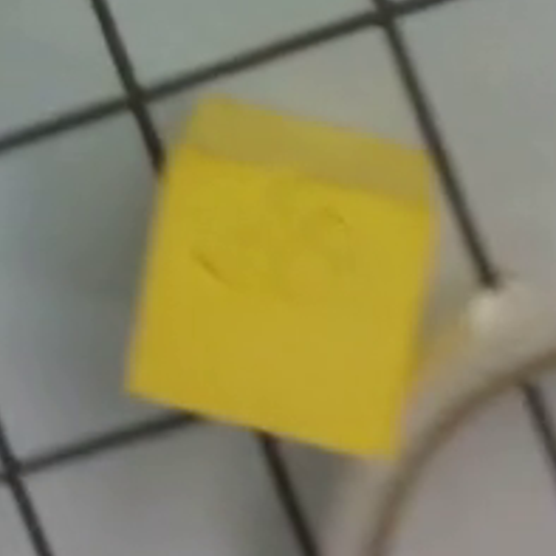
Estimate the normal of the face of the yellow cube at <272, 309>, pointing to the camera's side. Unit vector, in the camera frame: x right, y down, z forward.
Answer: [-0.08, 0.24, -0.97]
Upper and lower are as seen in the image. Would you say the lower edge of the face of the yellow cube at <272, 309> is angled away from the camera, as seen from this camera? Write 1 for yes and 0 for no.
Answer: 1
